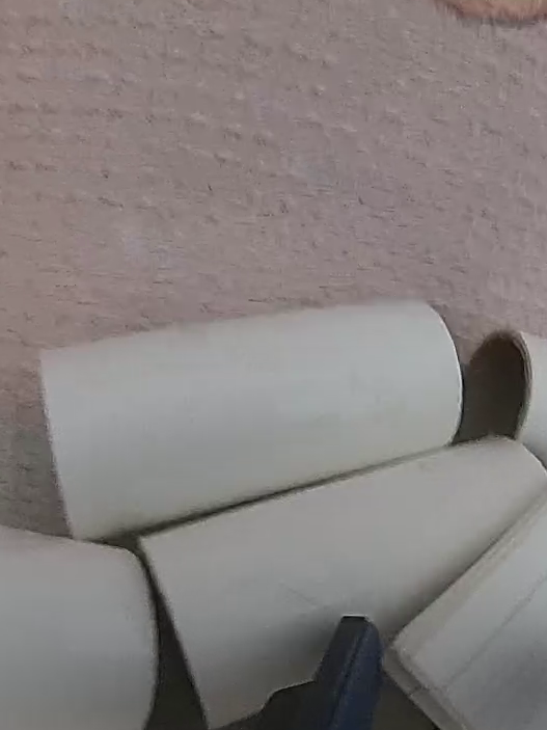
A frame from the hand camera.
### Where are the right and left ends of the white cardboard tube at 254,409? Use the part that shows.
459,372 and 52,453

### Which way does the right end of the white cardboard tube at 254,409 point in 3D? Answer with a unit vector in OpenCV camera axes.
[0.94, -0.14, 0.30]

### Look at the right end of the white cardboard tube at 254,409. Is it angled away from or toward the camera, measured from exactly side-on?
Away

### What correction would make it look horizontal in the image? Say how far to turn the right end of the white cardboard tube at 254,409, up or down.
Turn it 11 degrees down

